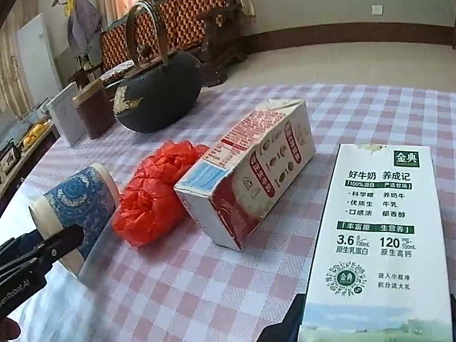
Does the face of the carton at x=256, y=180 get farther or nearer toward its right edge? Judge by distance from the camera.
Farther
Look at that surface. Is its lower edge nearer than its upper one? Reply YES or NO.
NO
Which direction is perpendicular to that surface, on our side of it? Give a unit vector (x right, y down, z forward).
[0.68, 0.11, -0.72]
